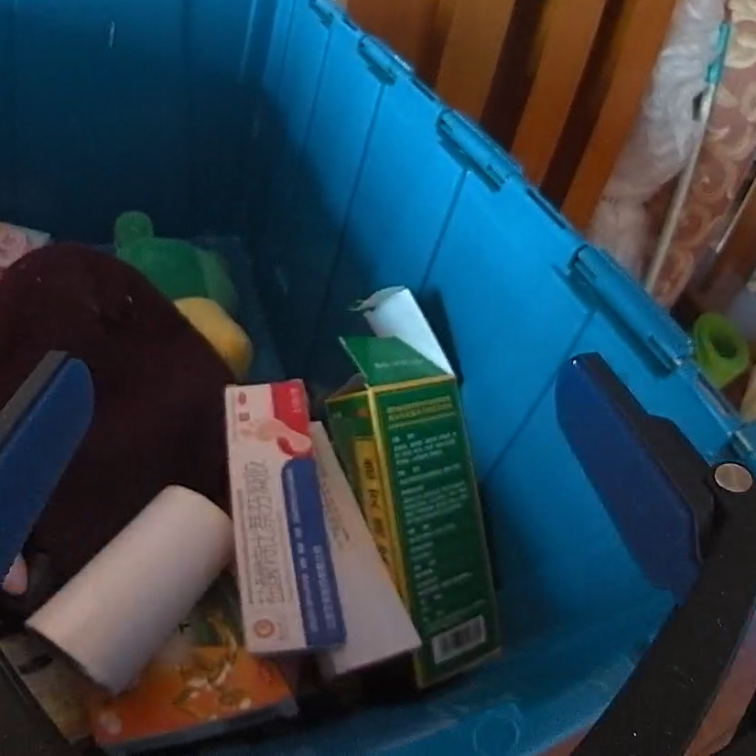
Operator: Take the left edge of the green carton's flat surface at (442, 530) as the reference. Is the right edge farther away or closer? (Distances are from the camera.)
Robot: farther away
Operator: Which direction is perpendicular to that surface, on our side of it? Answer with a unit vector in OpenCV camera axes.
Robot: (0.49, -0.15, -0.86)
